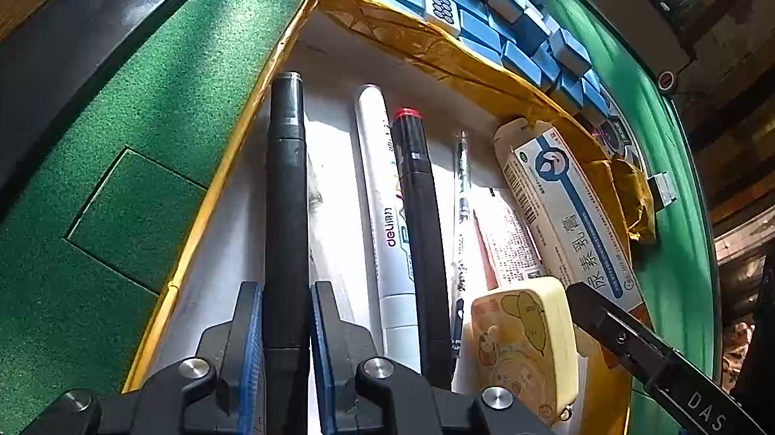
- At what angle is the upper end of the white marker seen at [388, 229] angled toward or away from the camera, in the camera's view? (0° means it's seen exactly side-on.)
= 20° away
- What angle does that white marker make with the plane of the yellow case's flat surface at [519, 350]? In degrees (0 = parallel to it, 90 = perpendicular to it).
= 11°
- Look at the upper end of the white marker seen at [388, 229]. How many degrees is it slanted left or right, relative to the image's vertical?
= 7° left
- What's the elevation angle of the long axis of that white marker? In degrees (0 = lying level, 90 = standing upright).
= 0°
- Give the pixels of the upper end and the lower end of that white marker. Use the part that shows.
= [365, 85] and [402, 373]
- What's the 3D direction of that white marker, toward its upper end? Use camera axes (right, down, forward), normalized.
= x=-0.13, y=-0.93, z=0.33
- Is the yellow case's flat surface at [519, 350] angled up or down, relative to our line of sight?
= down
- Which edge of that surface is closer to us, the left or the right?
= right
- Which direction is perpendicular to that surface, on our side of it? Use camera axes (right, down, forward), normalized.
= x=-0.83, y=0.13, z=-0.55
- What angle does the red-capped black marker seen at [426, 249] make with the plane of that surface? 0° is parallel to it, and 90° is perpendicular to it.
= 12°
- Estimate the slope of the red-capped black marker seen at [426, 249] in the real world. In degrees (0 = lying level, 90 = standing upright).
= 0°
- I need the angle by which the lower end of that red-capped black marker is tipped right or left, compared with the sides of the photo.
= 7° right
